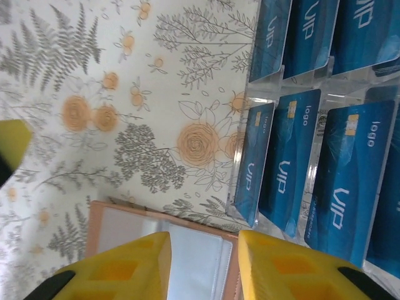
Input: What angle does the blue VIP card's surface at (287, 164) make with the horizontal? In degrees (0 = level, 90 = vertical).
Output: 58 degrees.
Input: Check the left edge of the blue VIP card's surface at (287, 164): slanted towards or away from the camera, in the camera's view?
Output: Away from the camera.
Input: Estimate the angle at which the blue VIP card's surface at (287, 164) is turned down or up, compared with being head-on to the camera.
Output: 8 degrees up.
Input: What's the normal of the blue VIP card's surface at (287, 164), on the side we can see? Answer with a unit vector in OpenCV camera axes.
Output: [-0.96, -0.10, -0.25]
